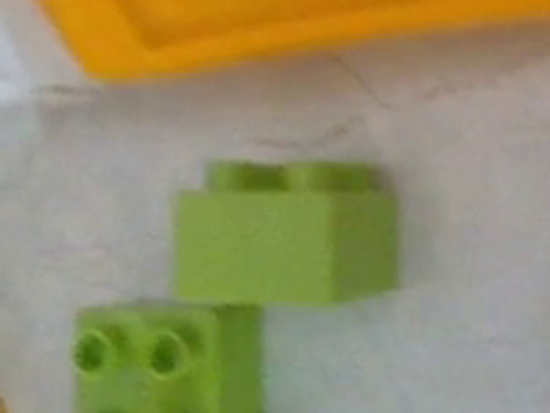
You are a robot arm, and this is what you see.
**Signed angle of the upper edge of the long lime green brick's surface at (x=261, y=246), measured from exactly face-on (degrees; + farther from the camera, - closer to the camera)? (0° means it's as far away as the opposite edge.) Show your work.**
Normal (right, down, forward): x=-0.45, y=0.00, z=-0.89
Result: -2

